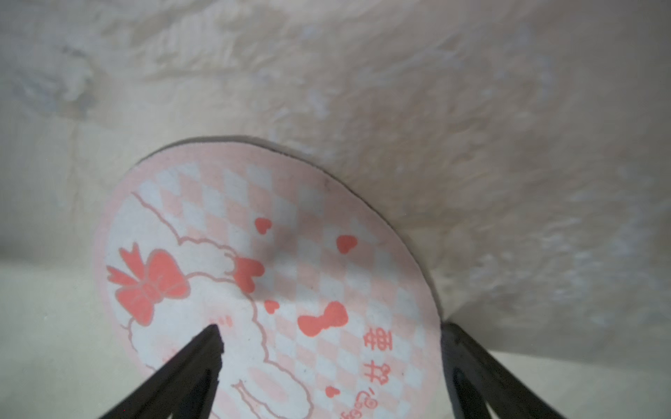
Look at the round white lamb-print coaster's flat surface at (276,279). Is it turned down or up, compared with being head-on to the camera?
Down

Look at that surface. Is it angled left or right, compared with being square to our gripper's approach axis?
Left

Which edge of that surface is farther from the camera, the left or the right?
Left

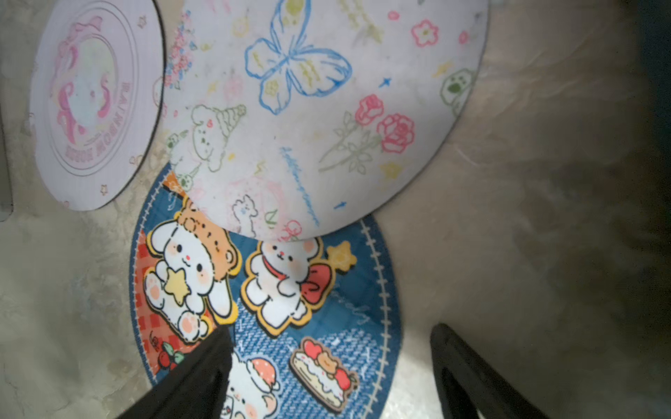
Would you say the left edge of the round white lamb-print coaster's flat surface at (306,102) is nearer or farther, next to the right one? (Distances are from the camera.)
Farther

